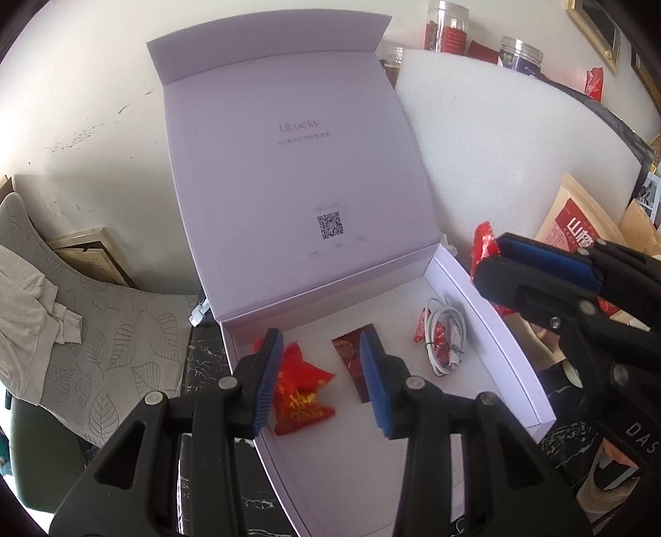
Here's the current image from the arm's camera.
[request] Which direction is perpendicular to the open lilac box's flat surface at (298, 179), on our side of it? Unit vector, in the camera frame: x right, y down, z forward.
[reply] x=0.29, y=0.08, z=-0.95
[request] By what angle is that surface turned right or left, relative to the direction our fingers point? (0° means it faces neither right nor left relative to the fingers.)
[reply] Right by 14°.
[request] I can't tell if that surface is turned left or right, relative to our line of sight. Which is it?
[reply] Right.
